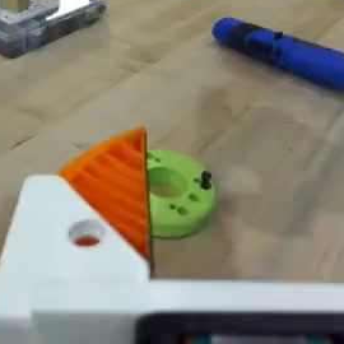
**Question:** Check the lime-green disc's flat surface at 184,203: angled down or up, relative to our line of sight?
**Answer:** up

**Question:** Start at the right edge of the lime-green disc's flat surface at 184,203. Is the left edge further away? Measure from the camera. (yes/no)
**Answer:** no

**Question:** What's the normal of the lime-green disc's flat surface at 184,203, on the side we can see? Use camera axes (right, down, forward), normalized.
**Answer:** x=0.16, y=-0.75, z=-0.65

